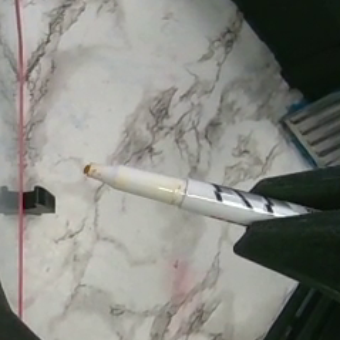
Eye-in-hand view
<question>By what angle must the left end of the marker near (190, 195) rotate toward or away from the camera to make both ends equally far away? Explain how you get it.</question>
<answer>Ends: left (84, 170); right (309, 223)
Axis, right to left (right, down, forward): [-0.97, -0.24, -0.09]
Result: Turn it away from the camera by 8 degrees</answer>
